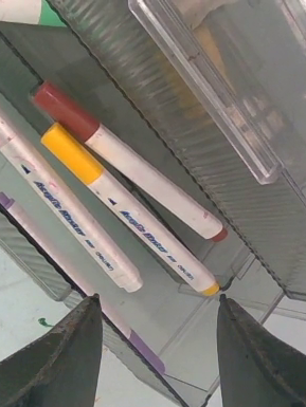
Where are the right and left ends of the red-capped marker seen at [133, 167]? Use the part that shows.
[223, 239] and [36, 89]

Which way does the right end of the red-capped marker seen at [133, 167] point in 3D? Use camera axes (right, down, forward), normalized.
[0.73, 0.56, 0.39]

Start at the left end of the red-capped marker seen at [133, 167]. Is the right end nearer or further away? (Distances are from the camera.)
Further away

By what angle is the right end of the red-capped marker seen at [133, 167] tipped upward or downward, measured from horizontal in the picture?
39 degrees down

